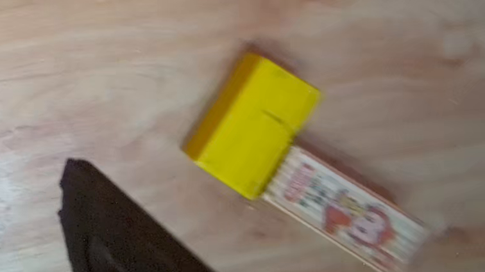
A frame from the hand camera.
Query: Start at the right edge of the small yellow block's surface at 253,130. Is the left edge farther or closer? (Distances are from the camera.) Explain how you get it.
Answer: Normal (right, down, forward): x=0.50, y=0.28, z=-0.82
Result: Closer.
